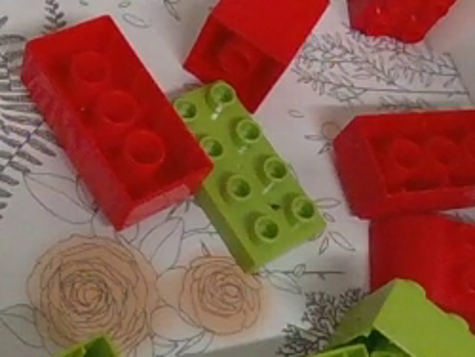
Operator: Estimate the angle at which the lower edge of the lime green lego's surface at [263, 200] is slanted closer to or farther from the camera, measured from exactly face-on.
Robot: Closer to the camera by 26 degrees.
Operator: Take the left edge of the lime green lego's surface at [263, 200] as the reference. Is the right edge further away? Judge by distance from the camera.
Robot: Yes.
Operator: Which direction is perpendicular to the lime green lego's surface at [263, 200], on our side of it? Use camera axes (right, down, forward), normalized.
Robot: (0.33, -0.44, -0.84)
